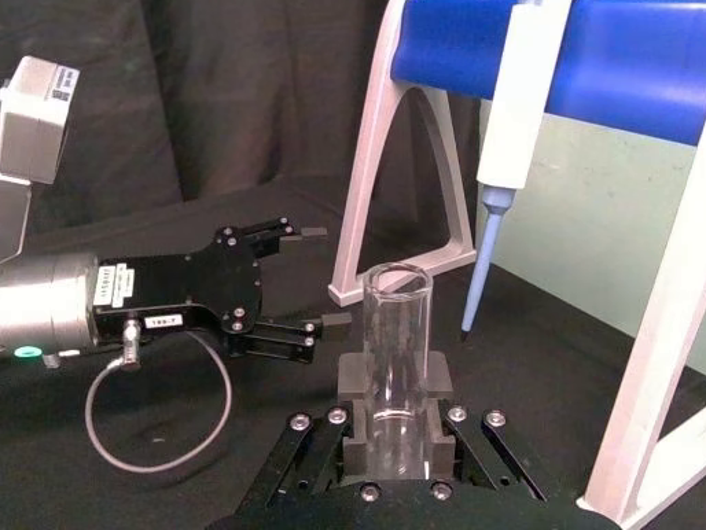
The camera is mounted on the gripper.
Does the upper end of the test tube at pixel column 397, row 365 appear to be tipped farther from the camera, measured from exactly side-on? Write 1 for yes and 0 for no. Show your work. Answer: Ends: upper column 397, row 262; lower column 396, row 479
Axis, lower to upper (right, down, forward): [-0.02, -0.93, -0.37]
Result: 0
